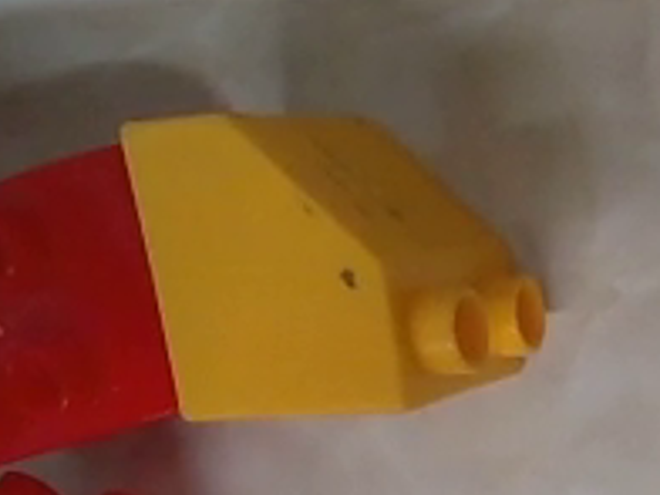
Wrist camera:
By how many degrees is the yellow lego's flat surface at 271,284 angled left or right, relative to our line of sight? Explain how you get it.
Normal (right, down, forward): (-0.53, 0.07, -0.85)
Result: left by 34°
